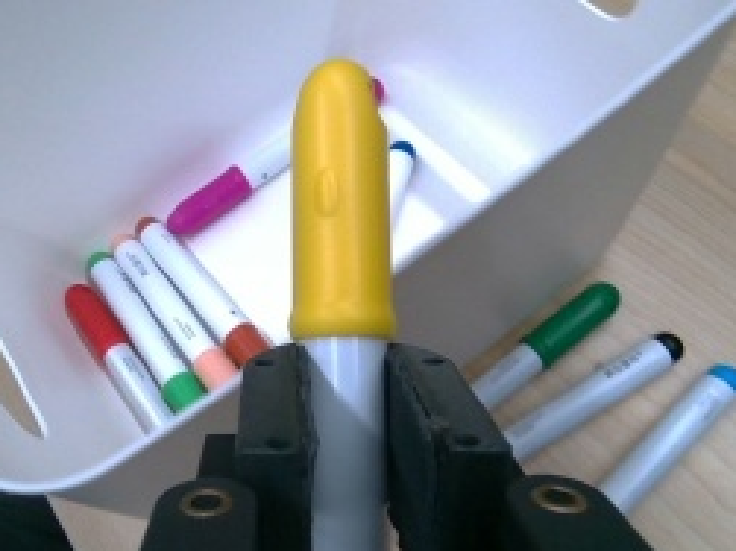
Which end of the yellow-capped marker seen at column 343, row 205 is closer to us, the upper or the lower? The lower end.
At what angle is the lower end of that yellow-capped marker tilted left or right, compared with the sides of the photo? Right by 1°.
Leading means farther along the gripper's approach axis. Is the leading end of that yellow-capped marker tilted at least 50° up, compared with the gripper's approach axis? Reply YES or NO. YES
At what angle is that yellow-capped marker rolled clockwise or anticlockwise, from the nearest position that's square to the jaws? 0°.
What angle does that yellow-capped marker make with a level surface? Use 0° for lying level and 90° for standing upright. 12°.
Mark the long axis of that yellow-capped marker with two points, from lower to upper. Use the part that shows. column 345, row 339 and column 340, row 59
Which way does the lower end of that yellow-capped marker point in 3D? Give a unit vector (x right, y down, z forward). (0.03, 0.96, -0.26)
